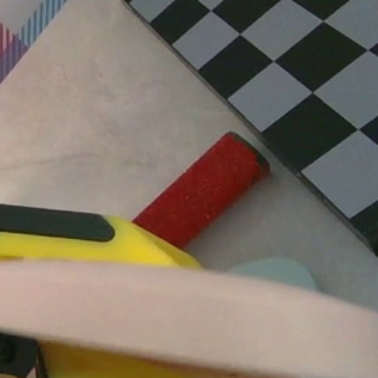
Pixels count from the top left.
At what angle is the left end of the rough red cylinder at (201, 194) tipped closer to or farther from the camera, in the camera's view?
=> 0 degrees.
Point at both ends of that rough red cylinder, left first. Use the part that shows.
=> (151, 240) and (253, 147)
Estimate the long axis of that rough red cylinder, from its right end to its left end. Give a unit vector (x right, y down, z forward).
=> (-0.72, 0.69, 0.01)
